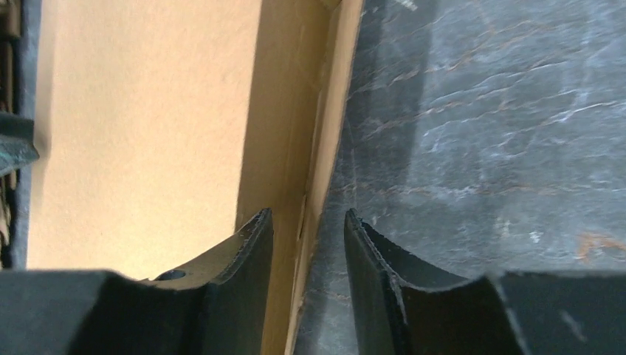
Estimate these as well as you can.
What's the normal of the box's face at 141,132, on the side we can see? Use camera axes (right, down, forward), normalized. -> (-0.44, 0.02, -0.90)
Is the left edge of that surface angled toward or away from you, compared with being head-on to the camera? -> Away from me
